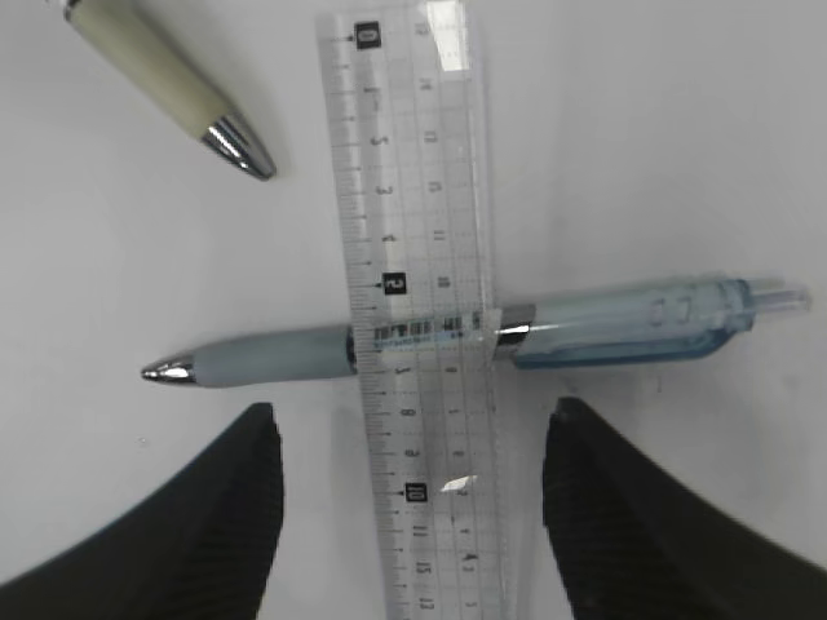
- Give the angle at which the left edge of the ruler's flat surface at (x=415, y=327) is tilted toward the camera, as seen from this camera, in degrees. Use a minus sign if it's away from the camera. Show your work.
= Normal (right, down, forward): (-0.08, 0.27, -0.96)
Result: -5
